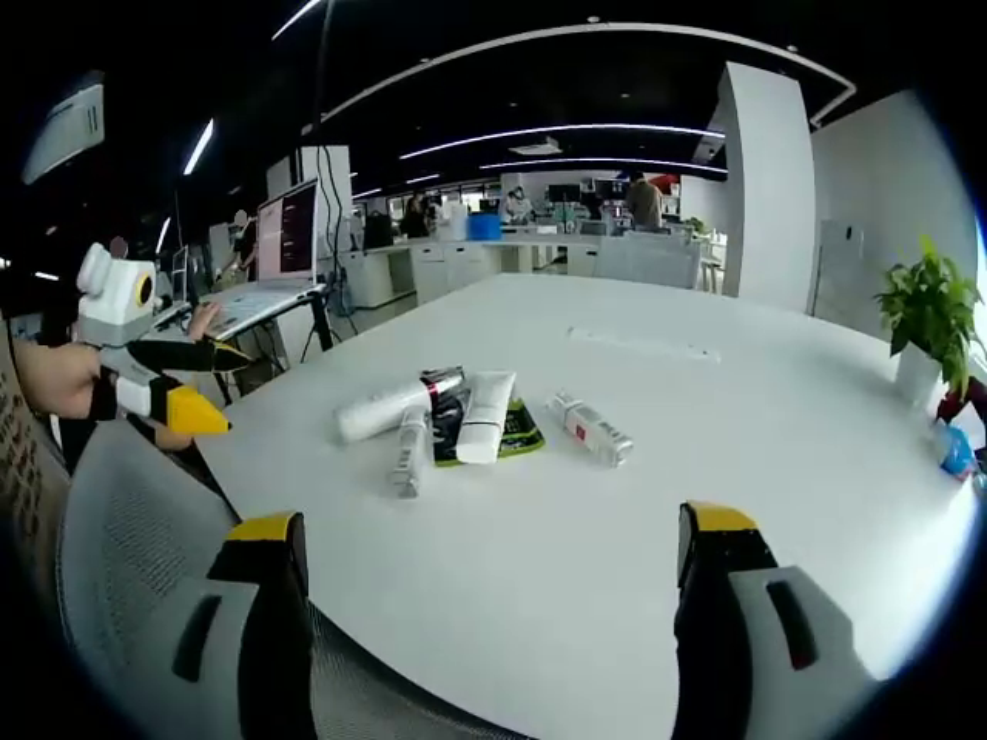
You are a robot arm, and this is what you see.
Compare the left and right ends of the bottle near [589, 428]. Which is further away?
left
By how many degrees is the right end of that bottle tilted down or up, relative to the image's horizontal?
40° down
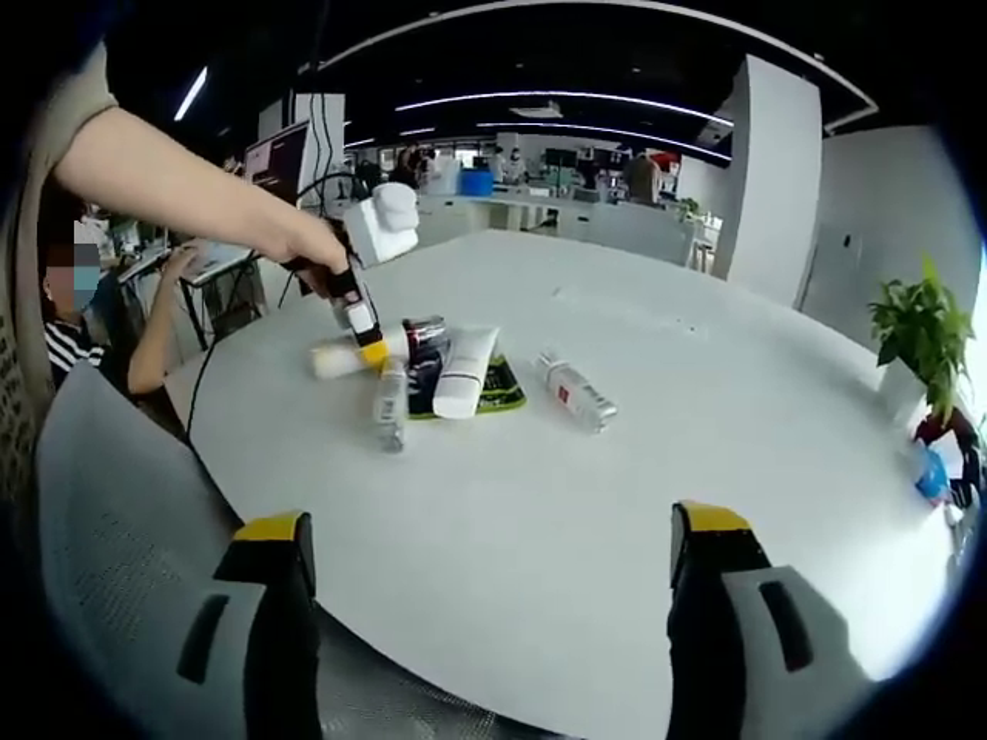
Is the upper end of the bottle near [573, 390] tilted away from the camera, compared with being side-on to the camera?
yes
